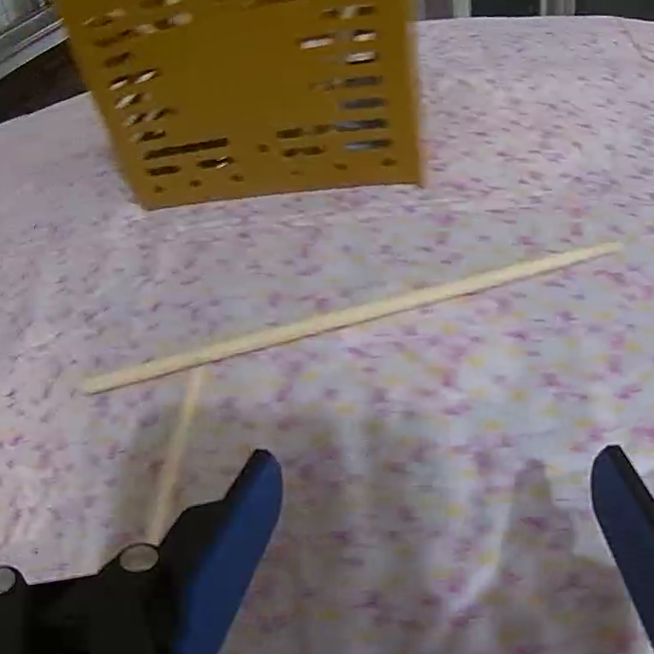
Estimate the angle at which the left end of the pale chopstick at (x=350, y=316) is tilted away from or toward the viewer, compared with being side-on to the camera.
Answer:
Away by 1 degree.
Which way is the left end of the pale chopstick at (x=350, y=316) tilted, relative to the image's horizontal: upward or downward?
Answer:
Down.
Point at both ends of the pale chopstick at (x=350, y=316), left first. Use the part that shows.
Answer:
(x=82, y=389) and (x=622, y=245)
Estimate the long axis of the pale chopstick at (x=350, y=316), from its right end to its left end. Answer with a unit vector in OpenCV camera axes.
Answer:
x=-0.96, y=0.26, z=0.06
